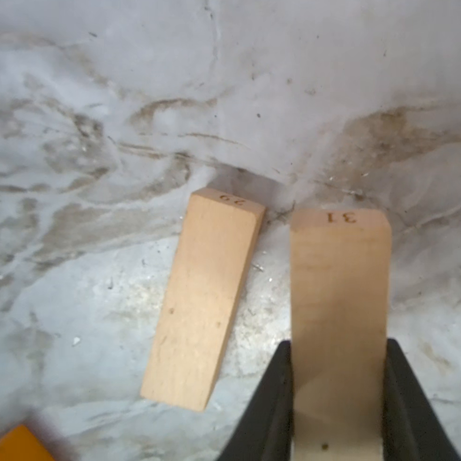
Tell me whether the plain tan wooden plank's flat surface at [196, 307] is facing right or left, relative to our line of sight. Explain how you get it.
Normal (right, down, forward): (-0.27, 0.27, -0.92)
Result: Left
